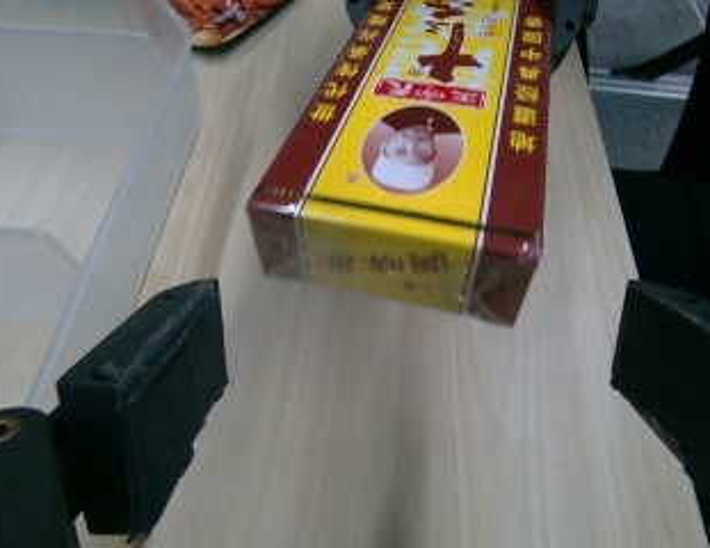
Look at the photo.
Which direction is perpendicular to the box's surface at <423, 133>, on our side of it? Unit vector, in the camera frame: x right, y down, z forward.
[-0.05, -0.56, -0.83]
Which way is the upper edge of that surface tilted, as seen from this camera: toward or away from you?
away from me
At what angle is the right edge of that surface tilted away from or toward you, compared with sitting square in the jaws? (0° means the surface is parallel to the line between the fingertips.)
toward me by 1 deg
